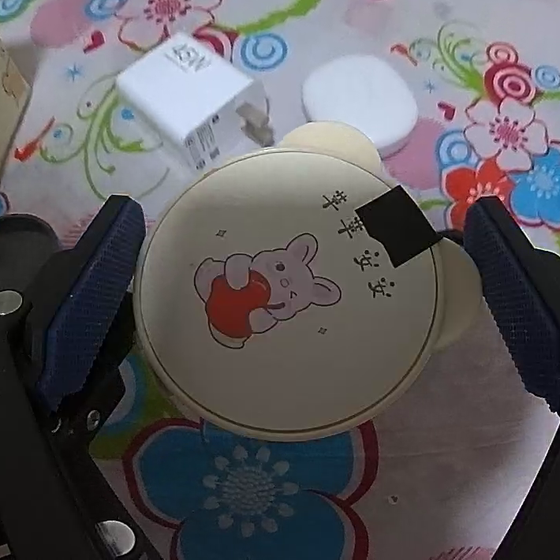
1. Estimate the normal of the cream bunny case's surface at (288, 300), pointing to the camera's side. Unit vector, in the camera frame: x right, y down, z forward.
x=-0.13, y=-0.21, z=-0.97
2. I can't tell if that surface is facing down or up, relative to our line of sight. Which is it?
Up.
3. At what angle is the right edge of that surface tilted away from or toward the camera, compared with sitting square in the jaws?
Toward by 5°.
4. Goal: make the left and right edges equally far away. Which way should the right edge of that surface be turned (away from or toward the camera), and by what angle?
Turn it away from the camera by 7°.
